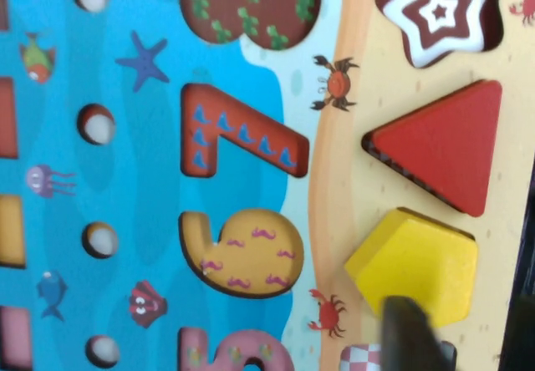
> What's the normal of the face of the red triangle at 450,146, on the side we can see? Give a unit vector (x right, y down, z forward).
x=-0.10, y=0.14, z=-0.99
